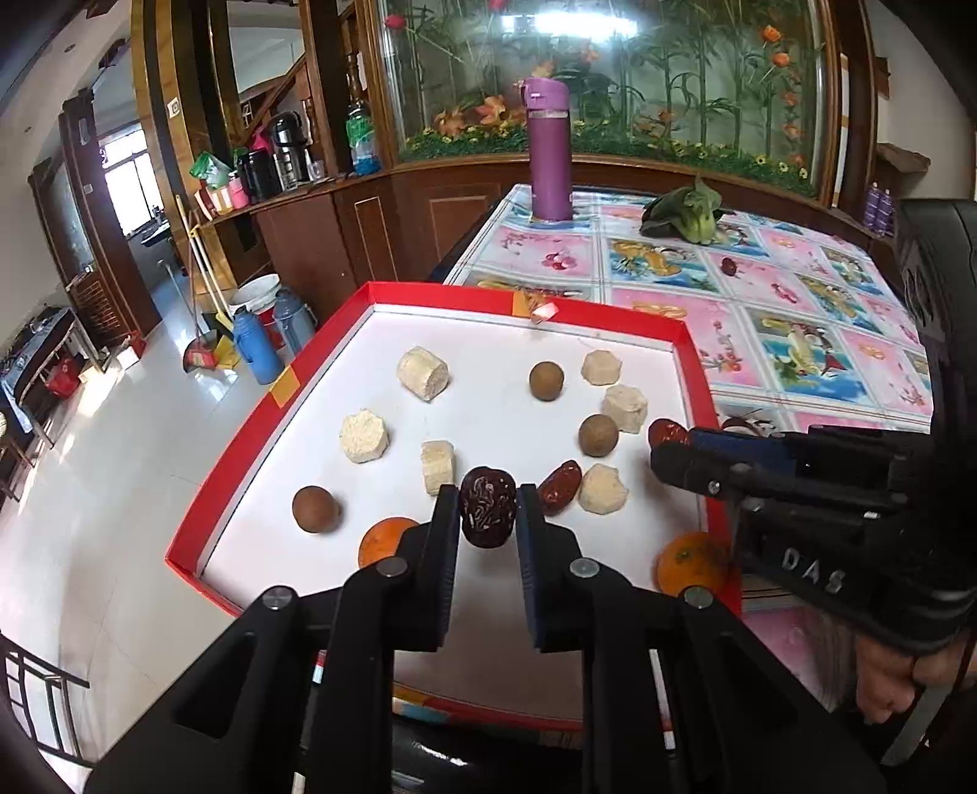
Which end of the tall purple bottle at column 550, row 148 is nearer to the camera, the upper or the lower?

Upper.

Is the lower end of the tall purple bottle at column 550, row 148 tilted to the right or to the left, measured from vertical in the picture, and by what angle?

Right by 2°.

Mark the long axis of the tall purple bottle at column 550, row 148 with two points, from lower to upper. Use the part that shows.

column 551, row 220 and column 546, row 77

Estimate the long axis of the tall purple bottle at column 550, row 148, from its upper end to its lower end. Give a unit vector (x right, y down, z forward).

[0.08, 0.70, 0.71]

